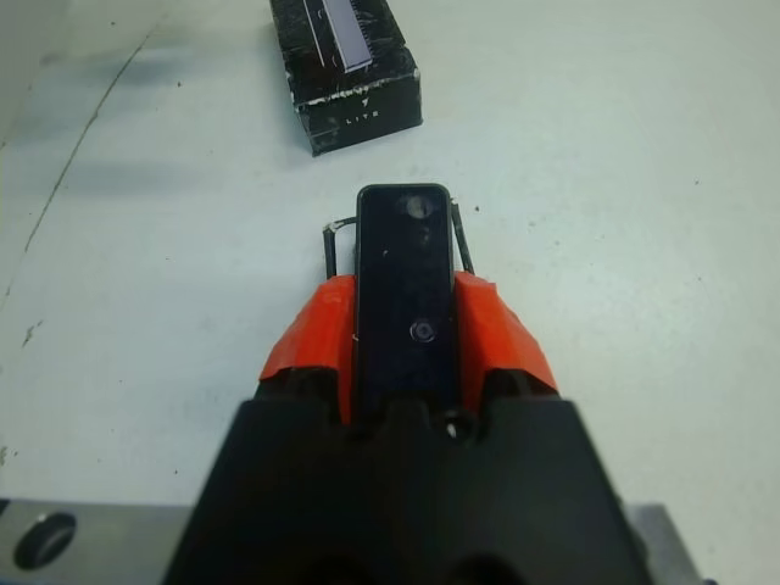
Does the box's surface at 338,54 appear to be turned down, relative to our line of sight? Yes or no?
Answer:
no
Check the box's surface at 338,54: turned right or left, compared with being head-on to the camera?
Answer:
left
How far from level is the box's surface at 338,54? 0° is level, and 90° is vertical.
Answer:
4 degrees
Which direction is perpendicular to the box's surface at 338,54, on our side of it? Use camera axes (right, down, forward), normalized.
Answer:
(-0.15, -0.33, -0.93)
